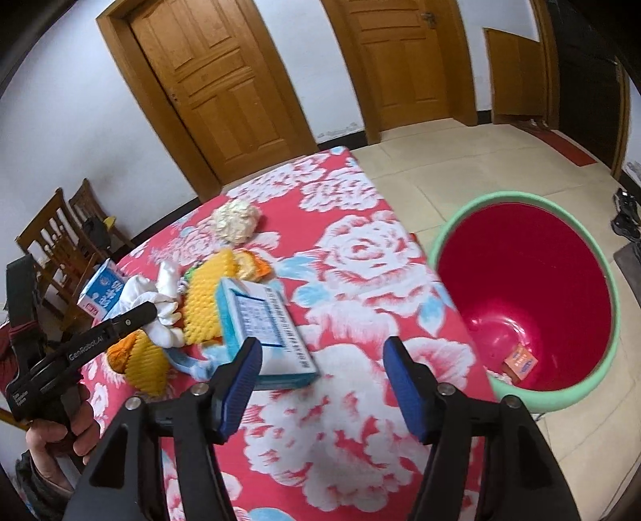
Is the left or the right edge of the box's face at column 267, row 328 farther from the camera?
Right
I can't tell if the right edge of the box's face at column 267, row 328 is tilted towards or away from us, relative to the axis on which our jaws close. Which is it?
Away
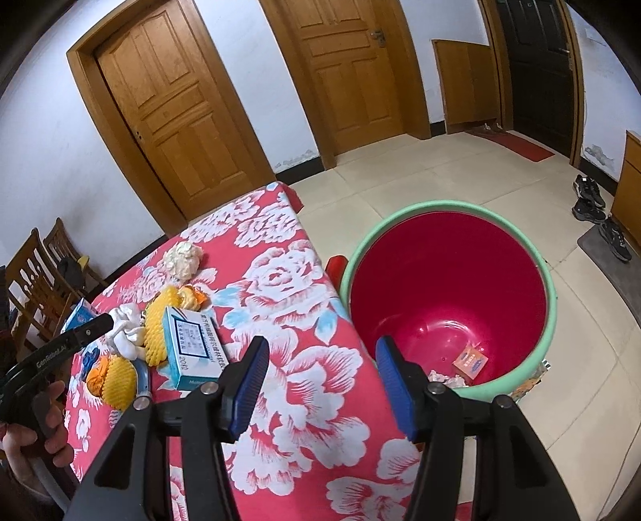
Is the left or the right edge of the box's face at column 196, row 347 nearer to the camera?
Left
